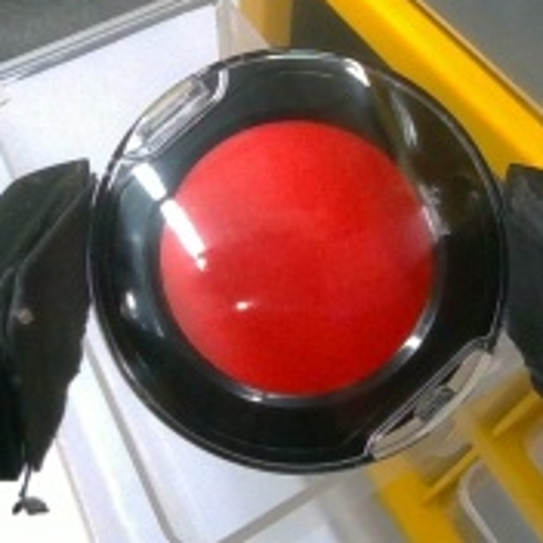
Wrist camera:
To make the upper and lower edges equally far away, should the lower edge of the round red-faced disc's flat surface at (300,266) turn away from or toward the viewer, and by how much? Turn it toward the viewer by 1 deg
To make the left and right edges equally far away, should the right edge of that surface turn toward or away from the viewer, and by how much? Turn it toward the viewer by 4 deg
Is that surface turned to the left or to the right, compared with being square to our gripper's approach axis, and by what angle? Left by 3 deg
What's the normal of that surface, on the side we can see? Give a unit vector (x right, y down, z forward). [0.03, 0.02, -1.00]
